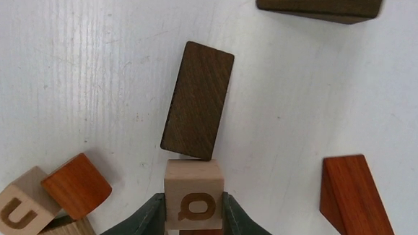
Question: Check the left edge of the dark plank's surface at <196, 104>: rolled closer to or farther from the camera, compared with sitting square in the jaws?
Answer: closer to the camera

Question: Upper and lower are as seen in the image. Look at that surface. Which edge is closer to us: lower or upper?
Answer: the lower edge

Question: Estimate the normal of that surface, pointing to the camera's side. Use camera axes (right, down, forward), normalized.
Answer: (0.17, -0.20, -0.97)

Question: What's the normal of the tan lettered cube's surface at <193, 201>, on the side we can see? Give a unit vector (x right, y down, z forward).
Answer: (0.09, 0.13, -0.99)

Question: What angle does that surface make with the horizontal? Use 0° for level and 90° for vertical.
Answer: 2°

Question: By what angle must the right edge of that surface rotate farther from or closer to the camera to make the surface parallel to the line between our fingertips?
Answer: turn it closer to the camera by 5°

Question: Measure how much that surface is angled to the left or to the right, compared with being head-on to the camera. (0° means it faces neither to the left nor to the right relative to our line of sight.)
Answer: to the right by 2°

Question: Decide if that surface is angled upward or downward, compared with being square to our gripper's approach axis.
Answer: upward

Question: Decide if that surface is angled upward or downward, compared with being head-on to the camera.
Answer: downward

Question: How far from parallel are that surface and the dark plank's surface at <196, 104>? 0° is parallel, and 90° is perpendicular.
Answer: 19°

